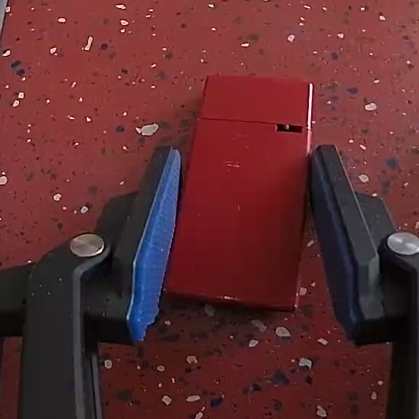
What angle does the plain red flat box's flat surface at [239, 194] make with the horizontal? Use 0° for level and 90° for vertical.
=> 3 deg
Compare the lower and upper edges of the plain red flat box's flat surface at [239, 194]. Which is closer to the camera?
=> The lower edge
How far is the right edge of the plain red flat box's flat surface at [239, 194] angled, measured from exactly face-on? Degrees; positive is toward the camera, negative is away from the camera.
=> 1
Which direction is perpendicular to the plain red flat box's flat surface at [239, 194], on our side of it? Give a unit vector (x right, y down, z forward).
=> x=-0.08, y=-0.26, z=-0.96
